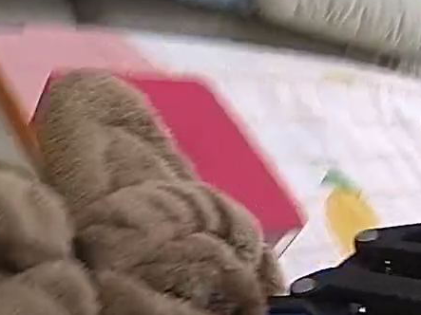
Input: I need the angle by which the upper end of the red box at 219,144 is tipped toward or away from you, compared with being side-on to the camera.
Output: 21° away
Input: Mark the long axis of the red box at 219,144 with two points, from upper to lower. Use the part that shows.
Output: 139,60 and 293,233
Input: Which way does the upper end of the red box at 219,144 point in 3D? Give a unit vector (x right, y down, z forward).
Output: [-0.64, -0.69, 0.34]
